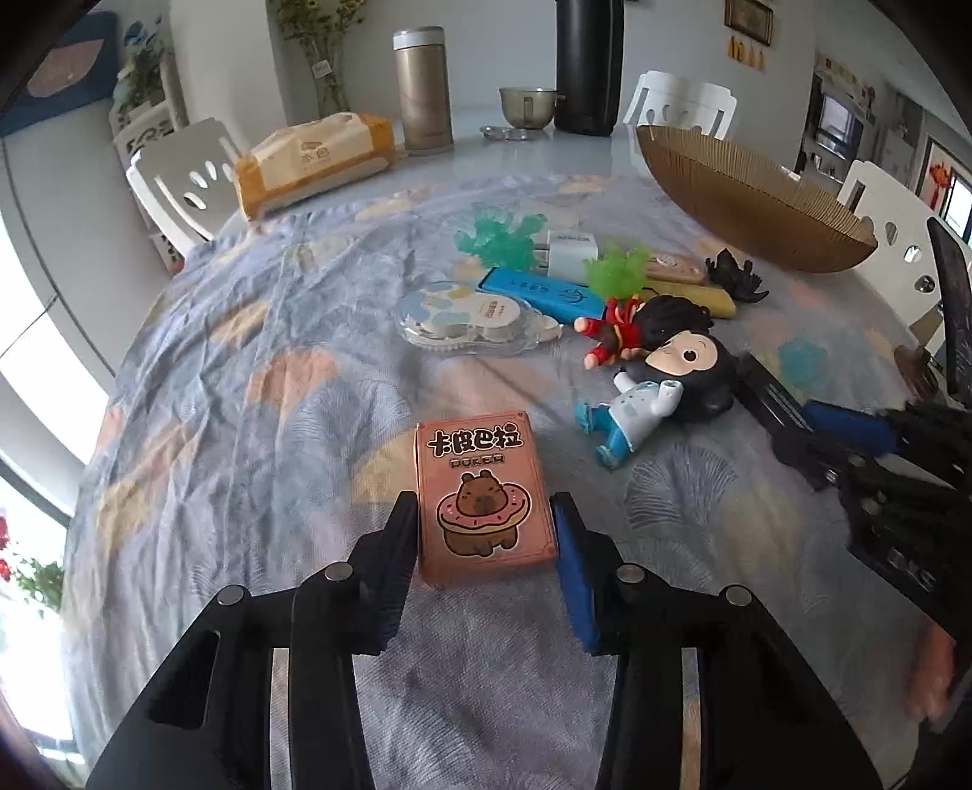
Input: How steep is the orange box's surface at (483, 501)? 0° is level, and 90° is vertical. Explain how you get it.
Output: Normal (right, down, forward): (-0.03, -0.62, -0.78)
Up: (-0.02, -0.63, -0.78)
Result: 1°
